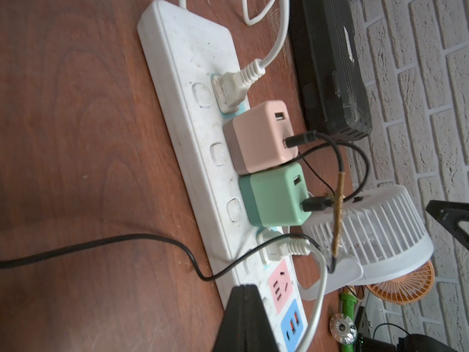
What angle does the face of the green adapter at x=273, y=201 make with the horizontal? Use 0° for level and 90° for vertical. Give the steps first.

Normal (right, down, forward): (-0.60, 0.26, -0.76)
Up: (0.72, -0.14, -0.68)
Result: 87 deg

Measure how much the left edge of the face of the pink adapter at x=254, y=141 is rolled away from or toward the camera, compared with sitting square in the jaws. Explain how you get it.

Normal (right, down, forward): (-0.62, 0.26, -0.74)
Line between the fingertips: (1.00, 0.00, -0.06)
Result: 35 deg away

